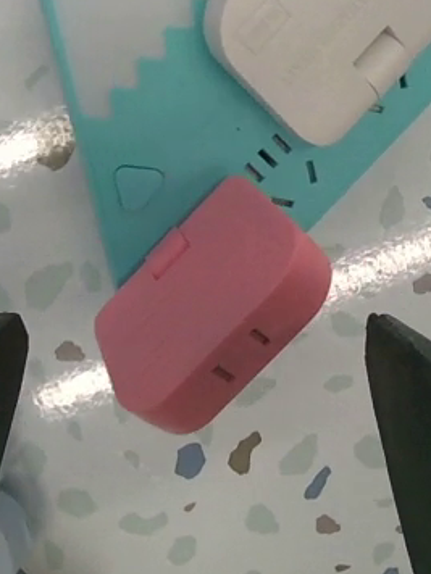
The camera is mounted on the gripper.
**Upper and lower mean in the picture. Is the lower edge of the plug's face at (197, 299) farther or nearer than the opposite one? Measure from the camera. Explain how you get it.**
Normal (right, down, forward): x=-0.64, y=-0.50, z=-0.59
Result: Nearer

